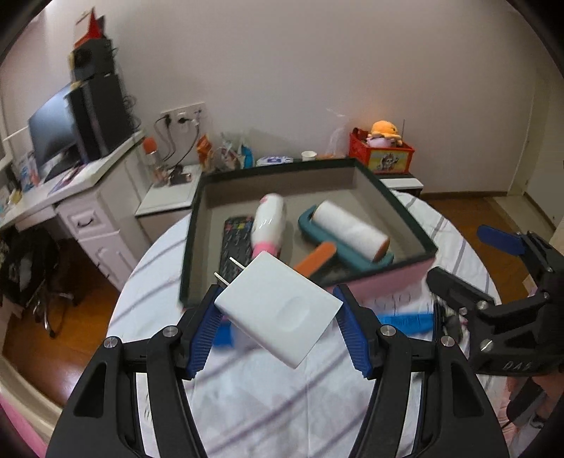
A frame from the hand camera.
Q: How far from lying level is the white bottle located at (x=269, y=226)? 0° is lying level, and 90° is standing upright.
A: 12 degrees
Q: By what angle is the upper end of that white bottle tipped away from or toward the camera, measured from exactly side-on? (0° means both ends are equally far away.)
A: 36 degrees away
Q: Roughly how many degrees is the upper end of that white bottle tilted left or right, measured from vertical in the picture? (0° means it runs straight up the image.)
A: 6 degrees right
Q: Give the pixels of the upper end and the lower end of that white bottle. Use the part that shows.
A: (x=272, y=193) and (x=265, y=260)
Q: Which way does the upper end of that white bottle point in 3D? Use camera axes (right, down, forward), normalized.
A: x=0.06, y=-0.82, z=0.57
